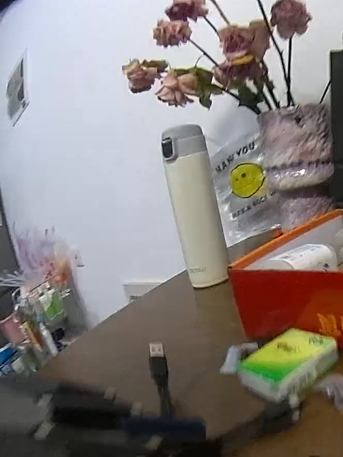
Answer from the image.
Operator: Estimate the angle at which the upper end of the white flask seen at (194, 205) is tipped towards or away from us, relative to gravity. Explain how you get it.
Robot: Ends: upper (182, 124); lower (211, 285)
Axis, lower to upper (right, down, forward): x=-0.25, y=-0.96, z=-0.15
Up: x=-0.28, y=-0.95, z=-0.12
Result: Towards by 2°.
